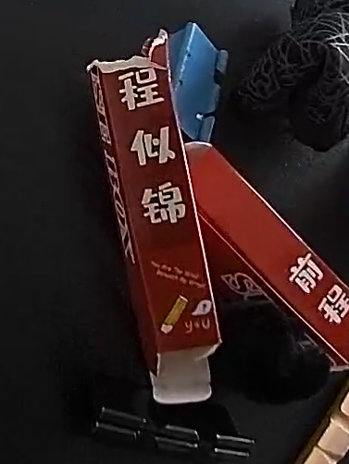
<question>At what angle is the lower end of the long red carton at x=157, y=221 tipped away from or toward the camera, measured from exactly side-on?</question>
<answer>away from the camera by 7 degrees</answer>
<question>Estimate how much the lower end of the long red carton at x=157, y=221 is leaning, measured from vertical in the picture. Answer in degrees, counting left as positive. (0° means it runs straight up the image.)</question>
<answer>-11</answer>
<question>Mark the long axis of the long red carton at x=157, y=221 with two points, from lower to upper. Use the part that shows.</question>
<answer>x=191, y=401 and x=123, y=39</answer>
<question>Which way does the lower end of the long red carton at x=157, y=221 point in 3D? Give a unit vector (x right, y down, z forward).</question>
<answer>[0.18, 0.97, 0.13]</answer>
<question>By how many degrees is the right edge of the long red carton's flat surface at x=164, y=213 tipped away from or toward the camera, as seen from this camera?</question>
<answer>toward the camera by 7 degrees</answer>
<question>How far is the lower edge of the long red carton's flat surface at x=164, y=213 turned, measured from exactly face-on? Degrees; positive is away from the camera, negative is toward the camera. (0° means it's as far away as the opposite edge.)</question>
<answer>6</answer>
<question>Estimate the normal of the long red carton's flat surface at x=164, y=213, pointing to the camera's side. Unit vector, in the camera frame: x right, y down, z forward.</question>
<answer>[-0.10, 0.14, -0.98]</answer>
